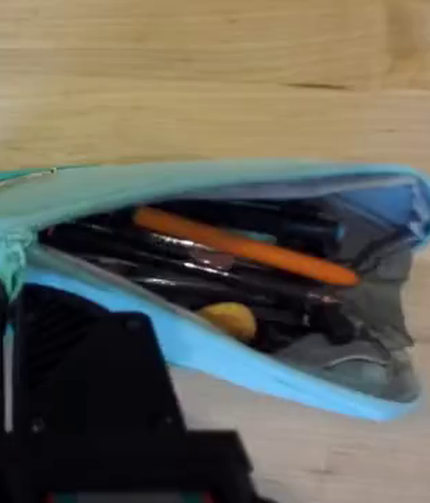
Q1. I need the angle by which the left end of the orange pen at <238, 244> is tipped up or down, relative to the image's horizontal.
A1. 17 degrees up

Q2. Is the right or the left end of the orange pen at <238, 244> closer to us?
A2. the left end

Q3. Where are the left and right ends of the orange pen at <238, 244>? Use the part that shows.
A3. <134, 213> and <359, 281>

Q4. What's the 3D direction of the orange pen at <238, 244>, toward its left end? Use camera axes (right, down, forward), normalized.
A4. [-0.90, -0.29, -0.34]

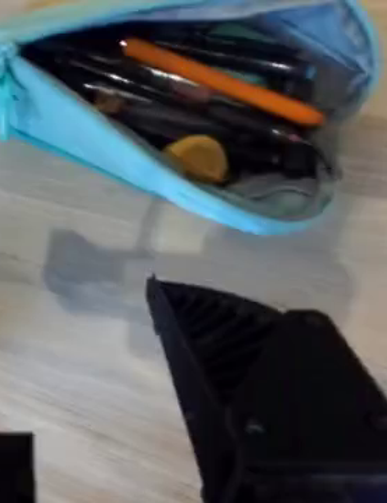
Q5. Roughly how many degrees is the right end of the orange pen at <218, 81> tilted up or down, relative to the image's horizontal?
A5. 21 degrees down

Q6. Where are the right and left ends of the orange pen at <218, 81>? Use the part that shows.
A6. <323, 122> and <121, 44>

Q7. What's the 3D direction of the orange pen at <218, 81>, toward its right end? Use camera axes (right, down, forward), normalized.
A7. [0.90, 0.43, 0.10]

